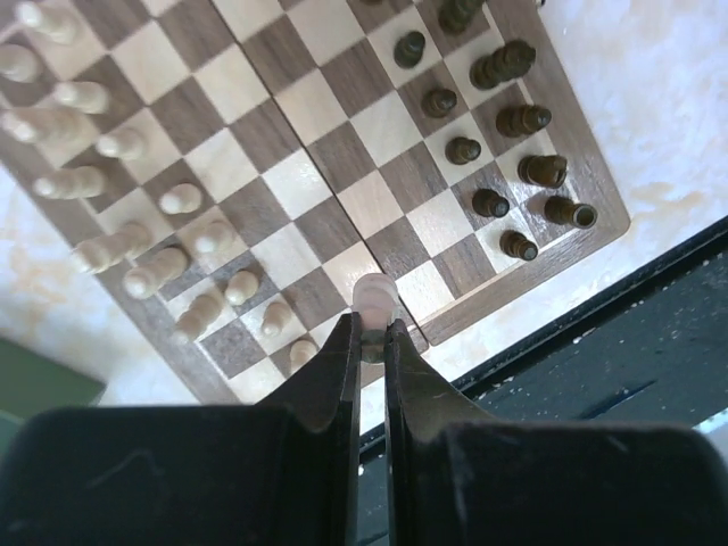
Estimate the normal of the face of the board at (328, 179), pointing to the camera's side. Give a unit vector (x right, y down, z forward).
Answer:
(0.05, 0.26, -0.96)
